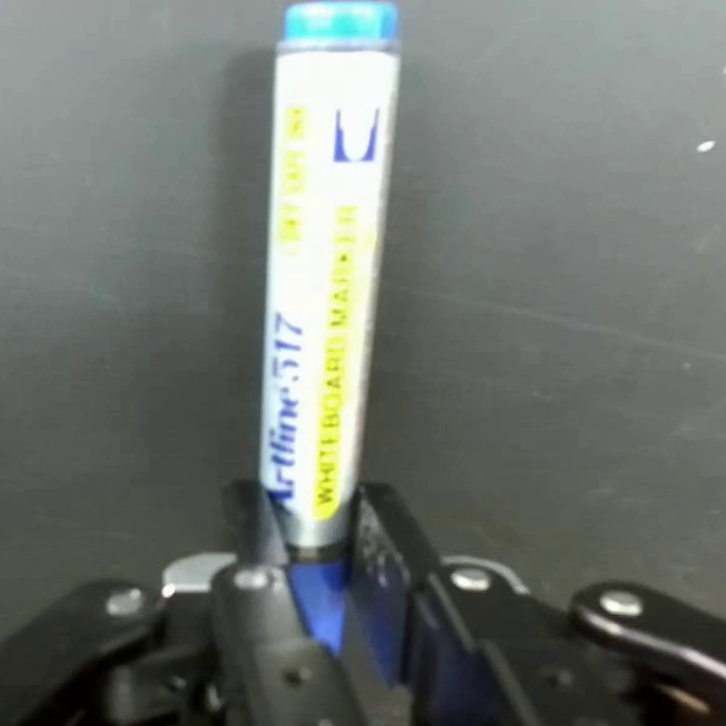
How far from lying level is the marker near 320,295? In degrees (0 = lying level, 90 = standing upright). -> 0°
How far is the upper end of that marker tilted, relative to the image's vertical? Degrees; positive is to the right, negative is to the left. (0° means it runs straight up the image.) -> 4
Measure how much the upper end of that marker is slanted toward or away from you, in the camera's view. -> 15° toward
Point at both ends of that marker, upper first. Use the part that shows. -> 338,2 and 303,559
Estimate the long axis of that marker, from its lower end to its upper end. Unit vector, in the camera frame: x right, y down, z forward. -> x=0.07, y=-0.95, z=-0.30
